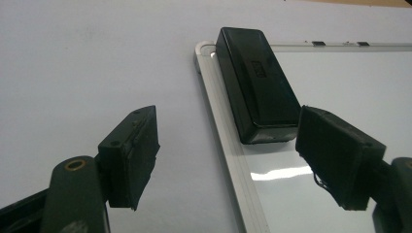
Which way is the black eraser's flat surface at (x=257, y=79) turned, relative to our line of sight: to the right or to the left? Right.
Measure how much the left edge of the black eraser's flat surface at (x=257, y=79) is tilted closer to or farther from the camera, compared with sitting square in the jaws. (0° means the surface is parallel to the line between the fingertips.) 10 degrees closer.
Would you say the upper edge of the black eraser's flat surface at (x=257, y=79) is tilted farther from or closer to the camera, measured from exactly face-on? Farther.
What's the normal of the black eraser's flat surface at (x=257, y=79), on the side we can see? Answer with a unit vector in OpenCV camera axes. [0.16, -0.56, -0.81]
